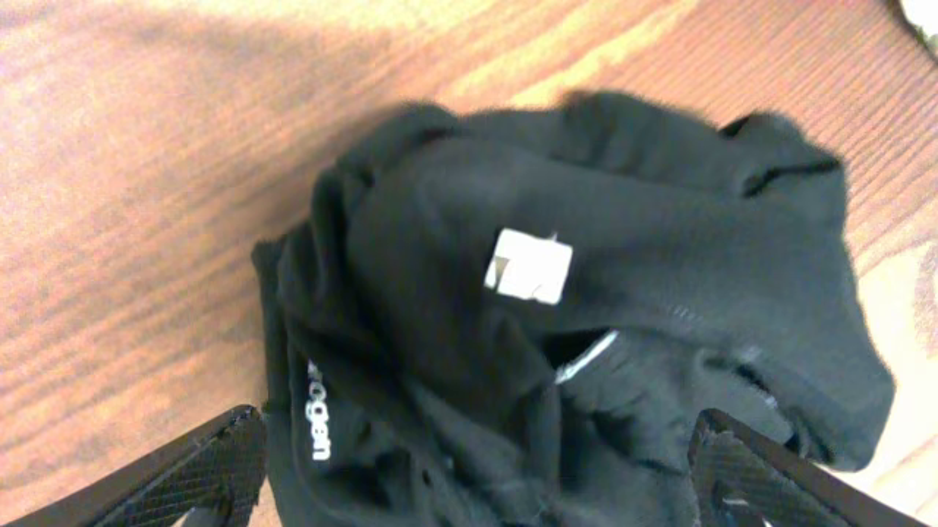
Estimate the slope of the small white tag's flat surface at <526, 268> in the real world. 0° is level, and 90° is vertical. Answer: 13 deg.
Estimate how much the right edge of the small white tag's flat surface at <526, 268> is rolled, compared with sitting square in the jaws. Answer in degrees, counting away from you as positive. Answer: 1
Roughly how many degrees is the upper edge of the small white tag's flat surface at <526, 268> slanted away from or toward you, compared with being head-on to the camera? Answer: 24 deg away from me.
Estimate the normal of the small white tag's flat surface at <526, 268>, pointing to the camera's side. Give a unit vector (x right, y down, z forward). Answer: (0.01, -0.42, -0.91)
